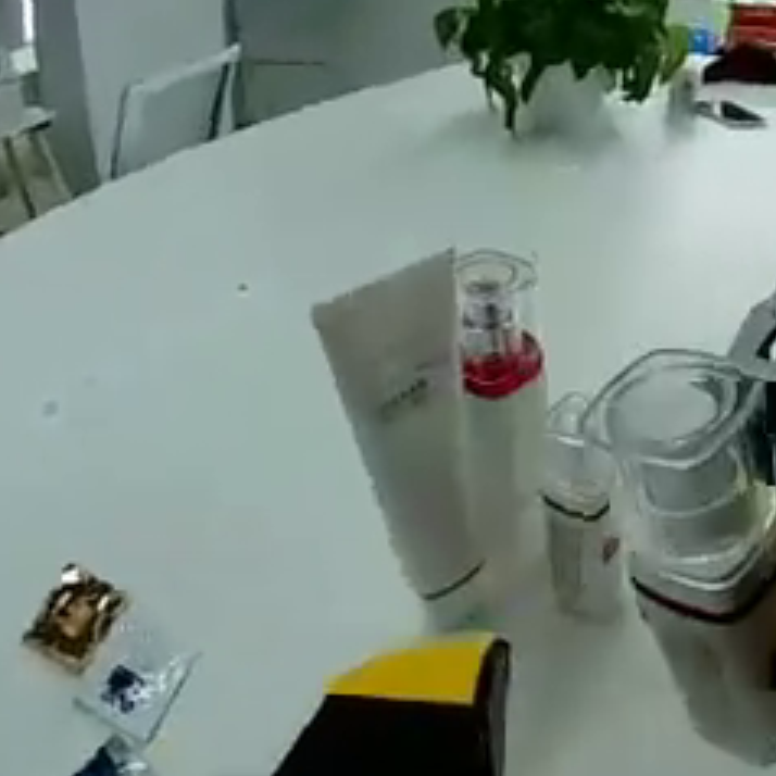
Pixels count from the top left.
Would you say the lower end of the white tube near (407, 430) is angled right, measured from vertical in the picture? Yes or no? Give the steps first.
Ends: lower (447, 596); upper (377, 262)
Result: yes
